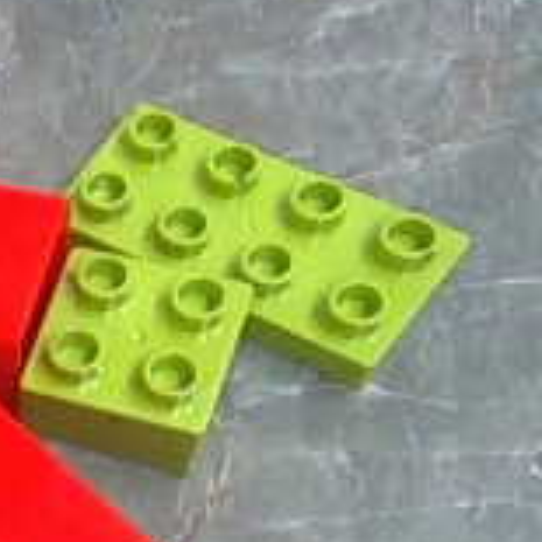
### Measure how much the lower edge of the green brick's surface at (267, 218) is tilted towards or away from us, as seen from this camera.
Towards by 32 deg

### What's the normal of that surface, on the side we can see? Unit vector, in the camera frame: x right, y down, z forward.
(0.16, -0.49, -0.86)

